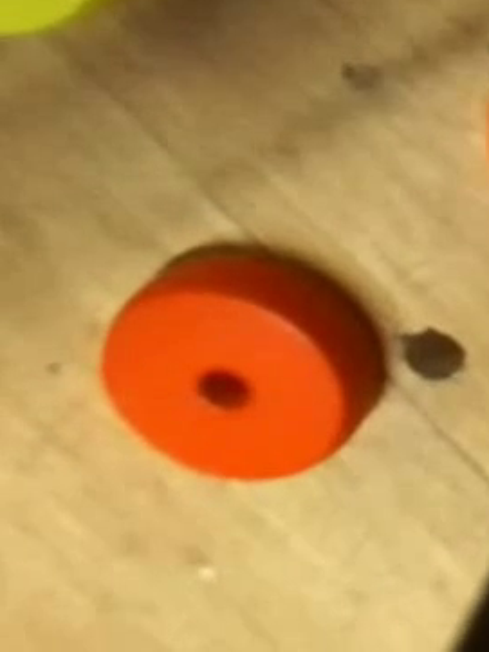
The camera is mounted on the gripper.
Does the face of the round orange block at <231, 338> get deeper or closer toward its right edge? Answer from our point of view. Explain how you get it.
Normal (right, down, forward): (-0.48, 0.53, -0.70)
Result: Closer.
